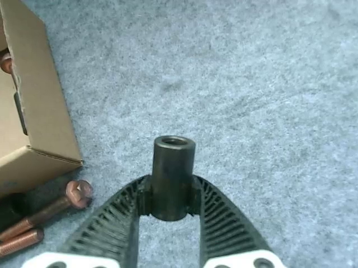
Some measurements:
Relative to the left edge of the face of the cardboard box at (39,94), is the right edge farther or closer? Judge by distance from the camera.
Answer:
farther
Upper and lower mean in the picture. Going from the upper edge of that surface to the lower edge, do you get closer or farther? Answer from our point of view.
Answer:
closer
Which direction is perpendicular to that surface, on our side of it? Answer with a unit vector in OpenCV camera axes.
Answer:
[0.90, -0.41, -0.10]
